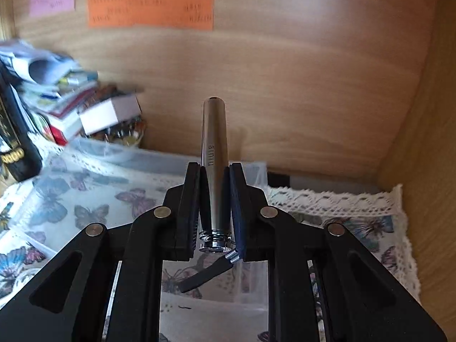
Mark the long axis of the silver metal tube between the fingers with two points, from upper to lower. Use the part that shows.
<214, 97> and <216, 252>
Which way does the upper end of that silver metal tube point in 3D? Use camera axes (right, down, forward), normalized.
(-0.04, -0.87, 0.50)
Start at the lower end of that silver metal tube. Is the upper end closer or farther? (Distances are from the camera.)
farther
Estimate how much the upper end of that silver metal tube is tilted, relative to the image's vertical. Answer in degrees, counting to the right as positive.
-1
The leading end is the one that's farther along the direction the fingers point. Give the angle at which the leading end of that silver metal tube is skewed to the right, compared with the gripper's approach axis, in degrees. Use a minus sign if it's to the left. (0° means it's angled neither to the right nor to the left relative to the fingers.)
0
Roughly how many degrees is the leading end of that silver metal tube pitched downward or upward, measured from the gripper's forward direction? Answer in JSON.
{"direction": "up", "degrees": 31}
